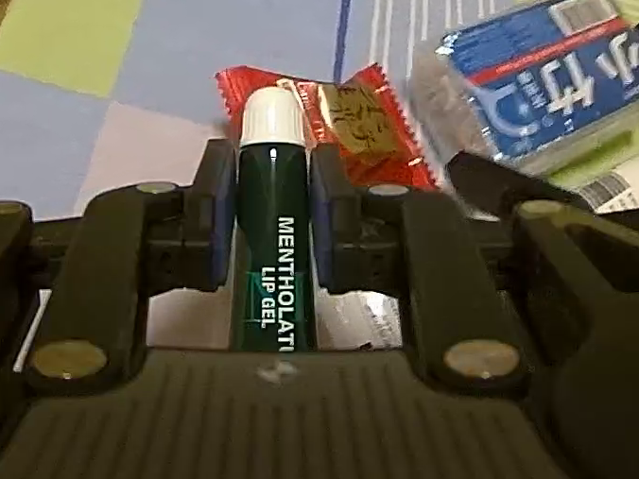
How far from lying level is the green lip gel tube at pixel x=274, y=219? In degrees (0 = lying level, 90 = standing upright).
20 deg
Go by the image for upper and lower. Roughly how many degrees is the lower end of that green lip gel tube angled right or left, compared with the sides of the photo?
right by 1 deg
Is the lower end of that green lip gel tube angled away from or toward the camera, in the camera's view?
toward
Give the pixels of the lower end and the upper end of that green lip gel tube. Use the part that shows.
x=277, y=353 and x=273, y=84
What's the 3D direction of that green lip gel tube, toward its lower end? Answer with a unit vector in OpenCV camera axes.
(0.06, 0.82, -0.57)
